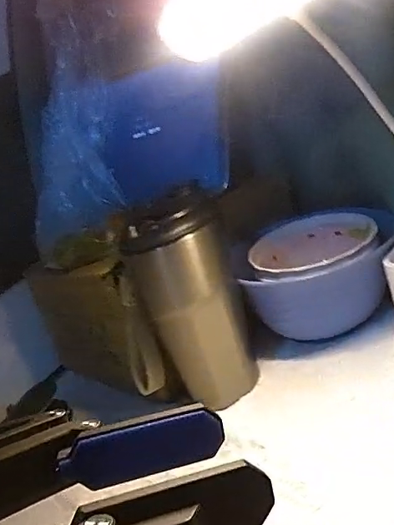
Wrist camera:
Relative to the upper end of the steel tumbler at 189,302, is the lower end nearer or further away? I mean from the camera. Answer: further away
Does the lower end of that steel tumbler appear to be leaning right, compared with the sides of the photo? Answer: yes
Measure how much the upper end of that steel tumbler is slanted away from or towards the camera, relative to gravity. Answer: 5 degrees towards
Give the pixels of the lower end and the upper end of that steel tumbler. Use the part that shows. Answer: 231,405 and 157,197
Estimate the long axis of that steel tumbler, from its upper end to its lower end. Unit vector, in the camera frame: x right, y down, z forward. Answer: (0.33, 0.89, 0.32)
